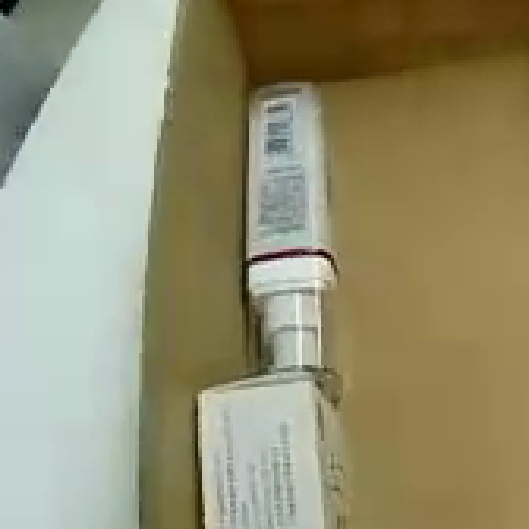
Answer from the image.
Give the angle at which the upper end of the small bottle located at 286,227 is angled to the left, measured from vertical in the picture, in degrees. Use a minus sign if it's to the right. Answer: 2
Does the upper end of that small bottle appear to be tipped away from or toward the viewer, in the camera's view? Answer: away
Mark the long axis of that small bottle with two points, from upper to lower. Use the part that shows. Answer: 282,84 and 294,371
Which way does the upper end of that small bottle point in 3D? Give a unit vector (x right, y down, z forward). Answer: [-0.02, -0.87, 0.49]
